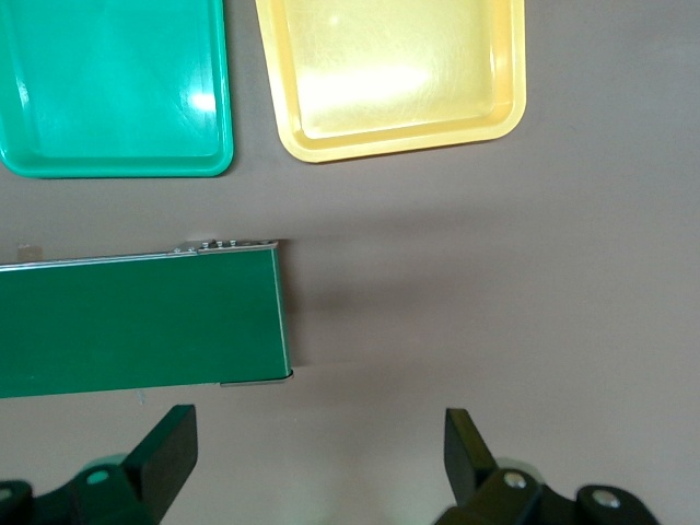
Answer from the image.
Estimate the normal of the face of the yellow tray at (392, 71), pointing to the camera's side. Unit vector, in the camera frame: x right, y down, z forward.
x=0.02, y=0.26, z=-0.96

